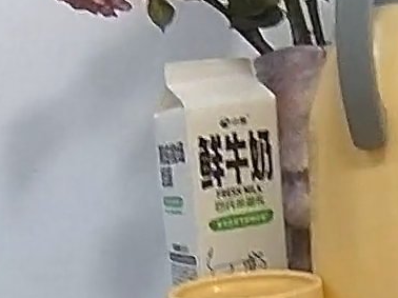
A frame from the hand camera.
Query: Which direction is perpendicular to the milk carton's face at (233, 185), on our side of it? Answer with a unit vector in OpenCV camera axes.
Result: [0.34, -0.06, -0.94]
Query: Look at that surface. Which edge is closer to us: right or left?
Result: Left
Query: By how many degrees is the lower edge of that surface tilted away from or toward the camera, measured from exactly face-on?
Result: Toward by 1°
